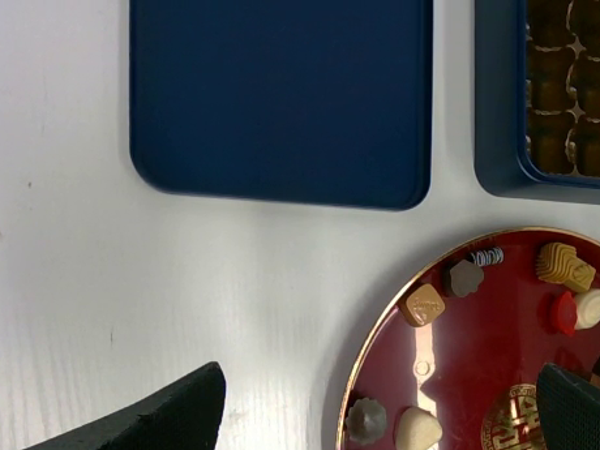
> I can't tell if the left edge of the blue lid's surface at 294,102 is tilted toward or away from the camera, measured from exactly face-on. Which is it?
Toward the camera
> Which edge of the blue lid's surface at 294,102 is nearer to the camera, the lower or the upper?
The lower edge
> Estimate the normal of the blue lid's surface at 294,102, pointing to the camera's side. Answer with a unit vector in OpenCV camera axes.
[0.17, -0.14, -0.97]
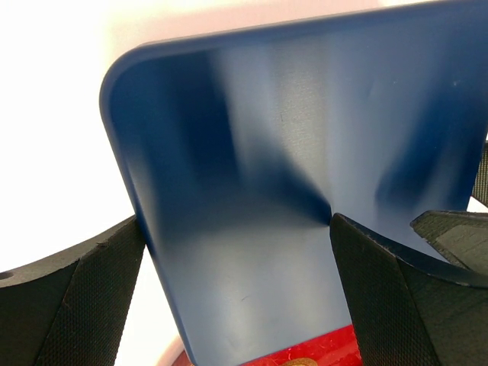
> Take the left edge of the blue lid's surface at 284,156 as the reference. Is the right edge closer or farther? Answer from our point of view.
Farther
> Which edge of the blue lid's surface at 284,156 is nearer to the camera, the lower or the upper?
The upper edge
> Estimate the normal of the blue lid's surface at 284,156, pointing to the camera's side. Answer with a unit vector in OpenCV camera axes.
[0.27, 0.38, -0.88]
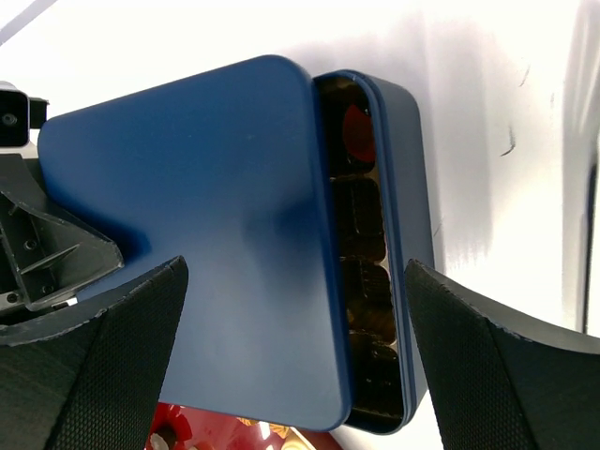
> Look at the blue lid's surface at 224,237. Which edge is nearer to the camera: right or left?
The right edge
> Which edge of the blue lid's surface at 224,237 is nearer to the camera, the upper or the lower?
The upper edge
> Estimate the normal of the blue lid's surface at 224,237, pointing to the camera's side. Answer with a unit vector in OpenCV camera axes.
[-0.41, 0.19, -0.89]
